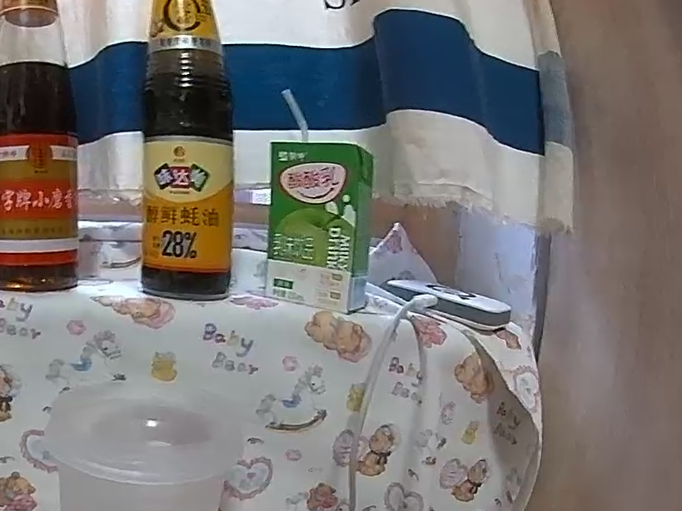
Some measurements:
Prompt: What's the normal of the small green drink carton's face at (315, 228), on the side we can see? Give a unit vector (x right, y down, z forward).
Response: (-0.31, -0.01, -0.95)

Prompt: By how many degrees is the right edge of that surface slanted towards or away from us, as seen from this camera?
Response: Towards by 21°

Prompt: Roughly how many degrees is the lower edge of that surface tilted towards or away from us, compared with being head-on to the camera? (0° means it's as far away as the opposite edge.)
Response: Towards by 3°

